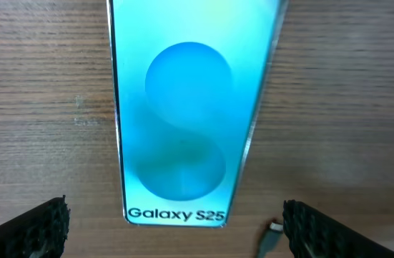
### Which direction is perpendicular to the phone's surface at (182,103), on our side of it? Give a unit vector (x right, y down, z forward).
(0.10, 0.50, -0.86)

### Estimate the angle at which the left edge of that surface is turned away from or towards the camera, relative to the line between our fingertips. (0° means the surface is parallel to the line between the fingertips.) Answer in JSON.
{"direction": "towards", "degrees": 2}

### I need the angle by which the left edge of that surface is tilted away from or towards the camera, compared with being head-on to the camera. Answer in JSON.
{"direction": "towards", "degrees": 3}

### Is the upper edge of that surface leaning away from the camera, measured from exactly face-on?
Nope

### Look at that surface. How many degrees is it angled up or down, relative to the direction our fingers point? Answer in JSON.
{"direction": "down", "degrees": 4}

